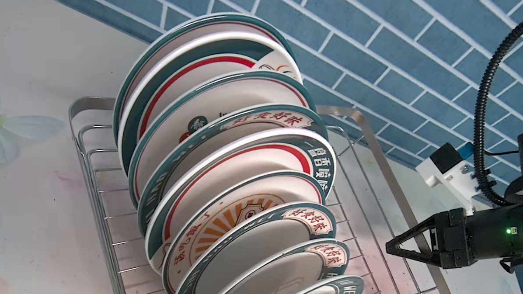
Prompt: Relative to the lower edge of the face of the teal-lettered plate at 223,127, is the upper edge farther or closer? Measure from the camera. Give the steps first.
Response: Normal (right, down, forward): x=0.47, y=0.58, z=-0.67
Result: closer

